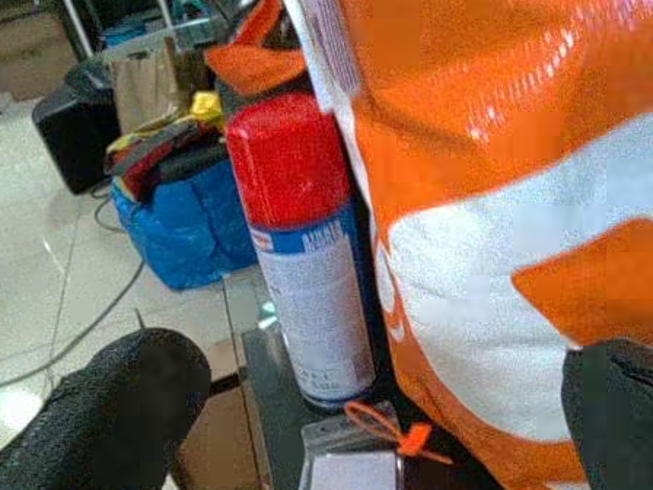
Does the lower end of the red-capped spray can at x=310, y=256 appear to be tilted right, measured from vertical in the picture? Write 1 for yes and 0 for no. 1
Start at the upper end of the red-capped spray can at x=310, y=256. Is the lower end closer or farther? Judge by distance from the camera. farther
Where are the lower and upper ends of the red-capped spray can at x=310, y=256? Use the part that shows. x=345, y=405 and x=272, y=98
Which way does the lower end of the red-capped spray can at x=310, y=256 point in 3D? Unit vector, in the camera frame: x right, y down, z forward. [0.18, 0.84, 0.51]
